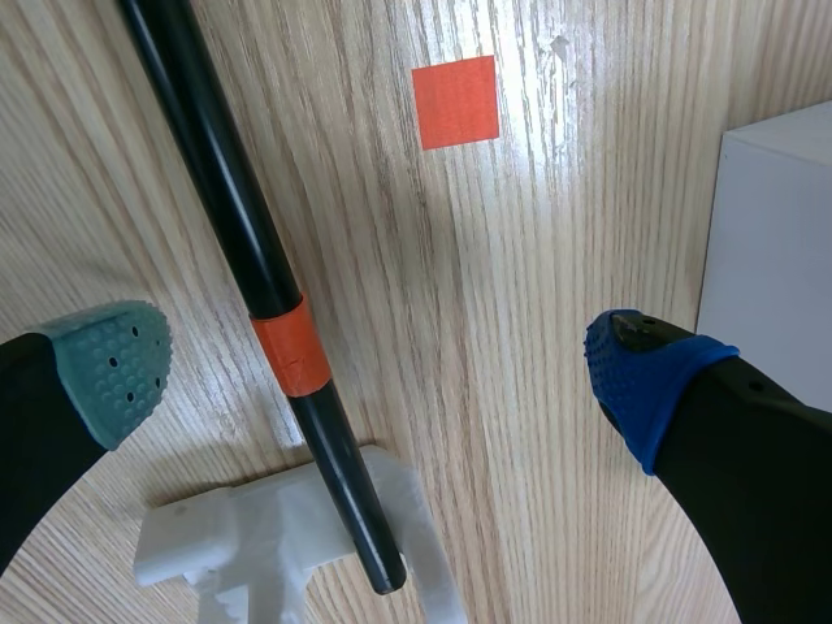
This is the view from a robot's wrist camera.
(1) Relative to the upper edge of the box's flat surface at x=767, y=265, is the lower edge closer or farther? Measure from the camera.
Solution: farther
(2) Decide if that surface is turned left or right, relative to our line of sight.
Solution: left
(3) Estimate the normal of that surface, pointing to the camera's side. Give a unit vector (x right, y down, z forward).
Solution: (-0.96, 0.26, -0.01)
